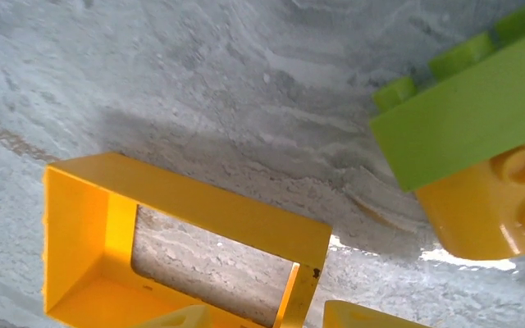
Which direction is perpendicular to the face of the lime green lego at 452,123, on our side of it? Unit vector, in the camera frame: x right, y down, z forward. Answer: (-0.30, 0.22, -0.93)
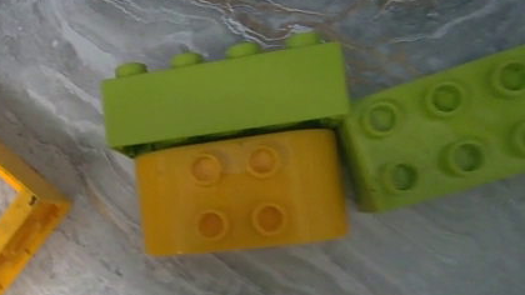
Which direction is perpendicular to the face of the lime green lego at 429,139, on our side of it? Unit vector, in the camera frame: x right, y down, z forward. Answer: (0.06, -0.12, -0.99)
